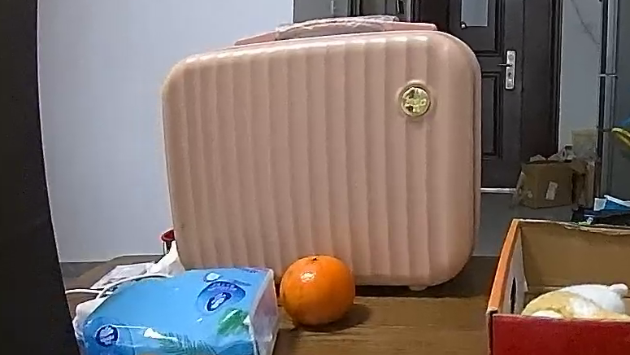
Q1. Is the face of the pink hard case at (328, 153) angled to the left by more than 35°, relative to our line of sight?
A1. No

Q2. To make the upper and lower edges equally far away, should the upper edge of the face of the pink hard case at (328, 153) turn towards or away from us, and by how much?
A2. Turn it 7° away from us

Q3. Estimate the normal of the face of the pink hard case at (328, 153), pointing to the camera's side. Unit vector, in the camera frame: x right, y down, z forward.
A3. [-0.32, 0.16, -0.93]

